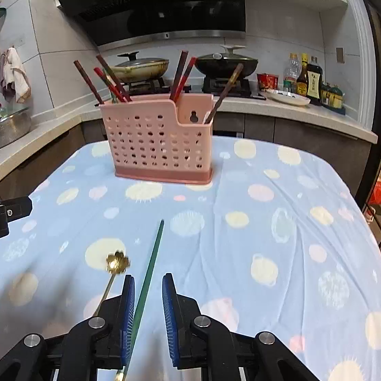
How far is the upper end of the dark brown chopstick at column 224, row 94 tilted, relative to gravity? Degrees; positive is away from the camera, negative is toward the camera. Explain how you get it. Ends: upper column 242, row 63; lower column 205, row 124
Axis, lower to upper (right, down, forward): (0.51, -0.78, -0.37)
Up: (-0.01, -0.83, -0.56)
Result: 14
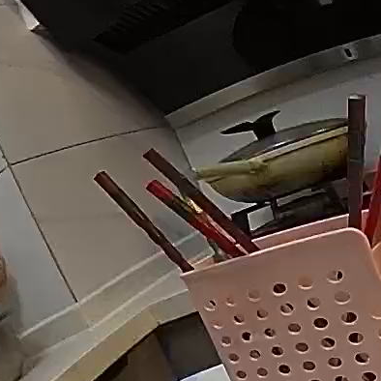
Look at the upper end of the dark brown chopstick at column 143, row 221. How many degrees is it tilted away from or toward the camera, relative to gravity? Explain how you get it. Ends: upper column 97, row 173; lower column 190, row 271
Axis, lower to upper (right, down, forward): (-0.65, -0.76, 0.09)
Up: (-0.39, -0.92, 0.01)
Result: away from the camera by 6 deg
